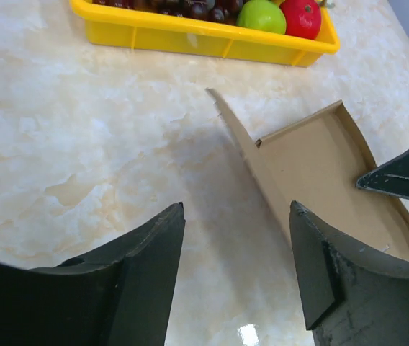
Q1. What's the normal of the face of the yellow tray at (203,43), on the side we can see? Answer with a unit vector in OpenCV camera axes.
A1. (0.14, 0.98, -0.14)

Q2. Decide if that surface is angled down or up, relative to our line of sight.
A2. down

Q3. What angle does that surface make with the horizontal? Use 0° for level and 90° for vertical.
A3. 81°

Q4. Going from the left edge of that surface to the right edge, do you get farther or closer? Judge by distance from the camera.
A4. farther

